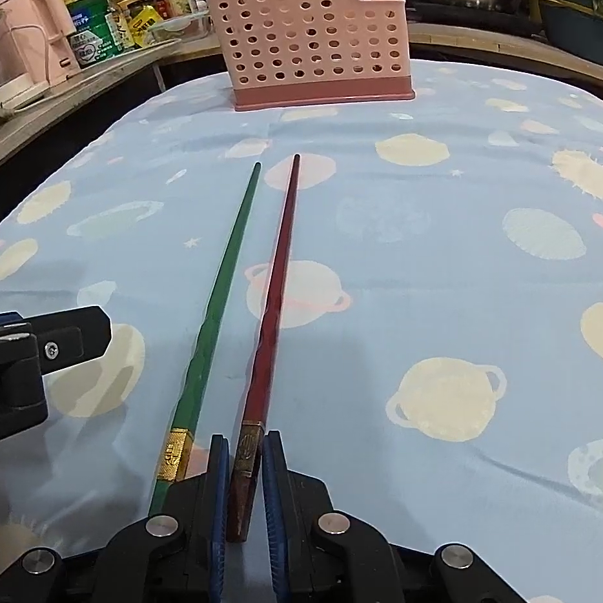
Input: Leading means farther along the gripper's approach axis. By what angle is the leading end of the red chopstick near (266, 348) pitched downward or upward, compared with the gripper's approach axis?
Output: up by 38°
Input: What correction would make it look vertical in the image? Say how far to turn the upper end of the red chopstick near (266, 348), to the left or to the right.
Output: turn it left by 9°
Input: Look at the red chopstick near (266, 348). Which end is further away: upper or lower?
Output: upper
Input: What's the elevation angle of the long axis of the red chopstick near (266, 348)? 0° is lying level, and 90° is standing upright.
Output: 0°
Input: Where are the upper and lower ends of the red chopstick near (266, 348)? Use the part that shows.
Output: (296, 154) and (232, 541)
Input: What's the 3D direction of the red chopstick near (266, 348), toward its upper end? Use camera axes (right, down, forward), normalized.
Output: x=0.07, y=-0.71, z=0.70
